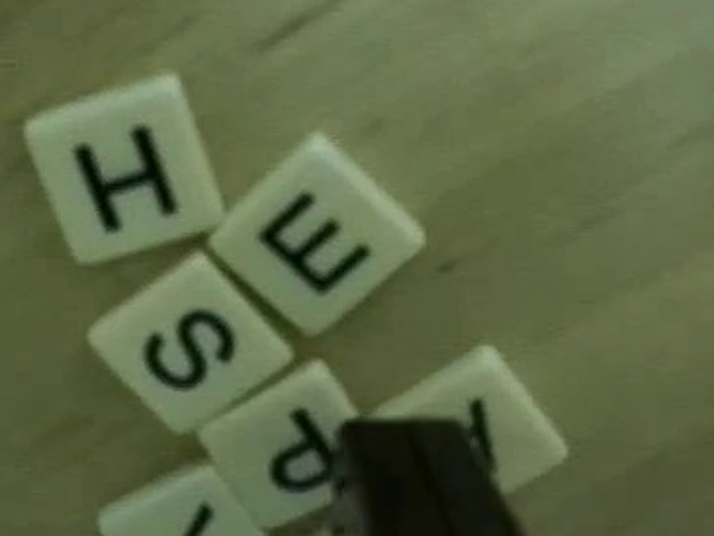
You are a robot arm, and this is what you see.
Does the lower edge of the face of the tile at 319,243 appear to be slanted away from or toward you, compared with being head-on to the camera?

away from me

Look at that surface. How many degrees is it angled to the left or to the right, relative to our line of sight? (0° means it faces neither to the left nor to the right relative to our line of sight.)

to the right by 3 degrees

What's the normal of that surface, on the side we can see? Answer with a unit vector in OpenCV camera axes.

[0.07, 0.47, -0.88]

